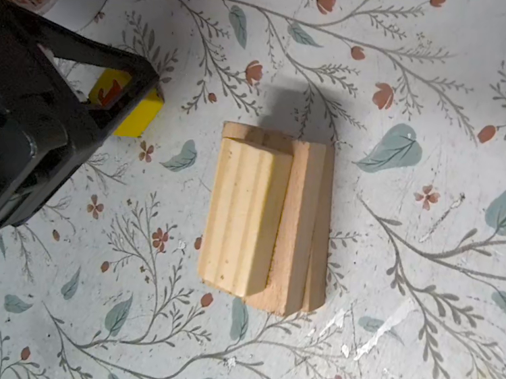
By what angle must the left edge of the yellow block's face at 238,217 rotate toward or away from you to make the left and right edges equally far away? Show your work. Normal (right, down, forward): x=-0.63, y=0.02, z=-0.77
Result: turn it toward me by 41°
